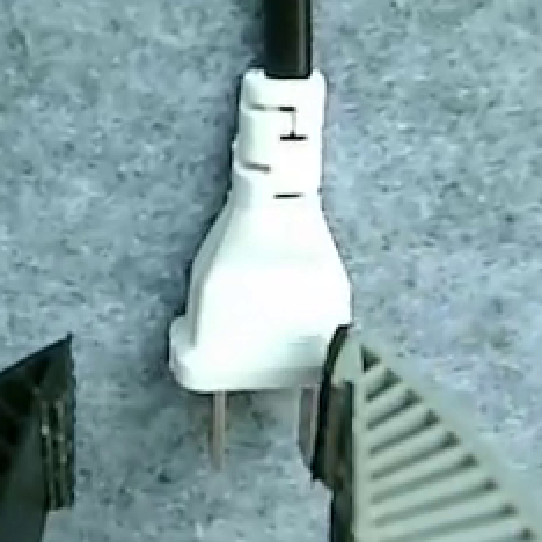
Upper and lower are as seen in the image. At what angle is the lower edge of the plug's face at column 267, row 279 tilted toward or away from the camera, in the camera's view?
26 deg away from the camera.

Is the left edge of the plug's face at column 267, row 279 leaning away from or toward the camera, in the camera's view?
Toward the camera.

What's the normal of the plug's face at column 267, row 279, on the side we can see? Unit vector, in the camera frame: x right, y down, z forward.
(0.18, 0.43, -0.89)

